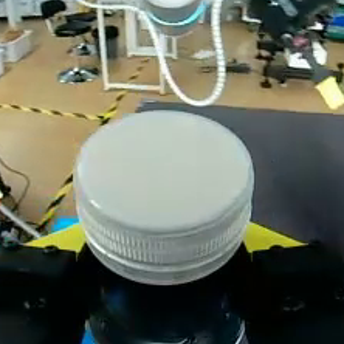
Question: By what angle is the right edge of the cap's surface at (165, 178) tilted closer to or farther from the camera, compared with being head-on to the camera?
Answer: Farther by 1°.

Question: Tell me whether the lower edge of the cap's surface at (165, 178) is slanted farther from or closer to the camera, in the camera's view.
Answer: Closer.

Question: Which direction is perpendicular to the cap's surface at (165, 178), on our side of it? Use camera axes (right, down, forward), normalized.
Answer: [0.03, -0.62, -0.78]

